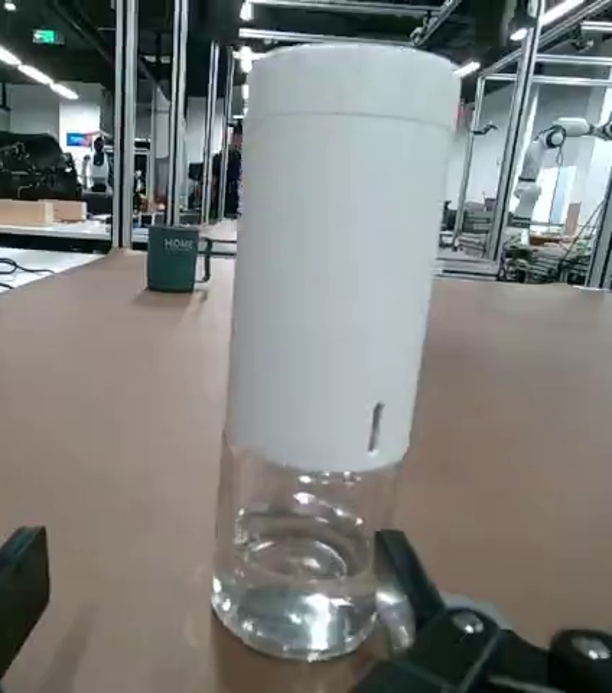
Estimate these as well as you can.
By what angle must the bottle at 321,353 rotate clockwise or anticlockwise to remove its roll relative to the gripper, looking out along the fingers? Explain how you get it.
Ends: lower 289,657; upper 352,44
Axis, upper to lower (right, down, forward): [-0.09, 0.96, 0.27]
Fingers: [-0.09, -0.11, 0.99]
Result: turn it 4° anticlockwise

